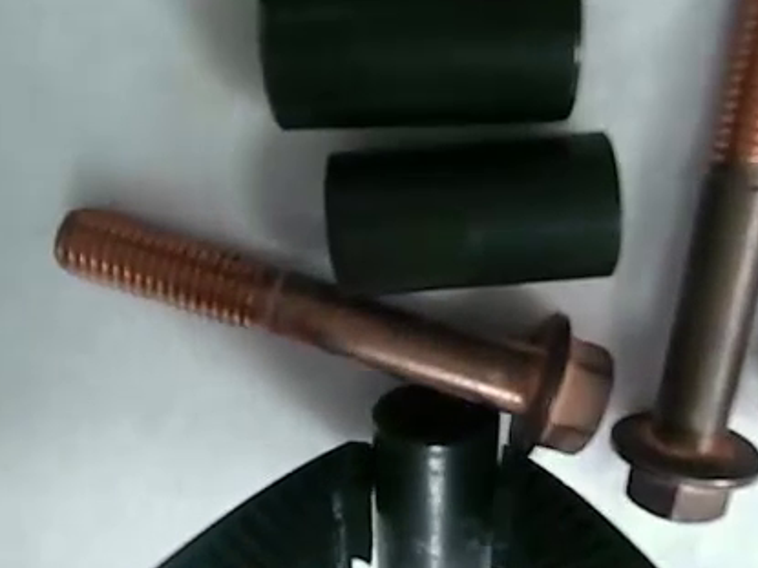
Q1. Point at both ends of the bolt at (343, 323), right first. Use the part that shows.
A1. (605, 405) and (58, 233)

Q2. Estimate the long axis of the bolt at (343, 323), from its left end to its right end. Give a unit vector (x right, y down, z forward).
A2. [0.95, 0.30, -0.09]

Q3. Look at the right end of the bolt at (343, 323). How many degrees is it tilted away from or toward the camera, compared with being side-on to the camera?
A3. toward by 8 degrees

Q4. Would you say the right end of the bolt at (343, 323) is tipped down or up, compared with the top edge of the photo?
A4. down

